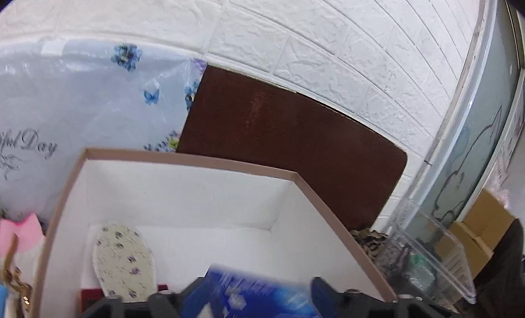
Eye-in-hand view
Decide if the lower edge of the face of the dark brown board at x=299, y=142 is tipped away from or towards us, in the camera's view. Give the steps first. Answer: Normal (right, down, forward): x=0.41, y=0.39, z=-0.82
Result: away from us
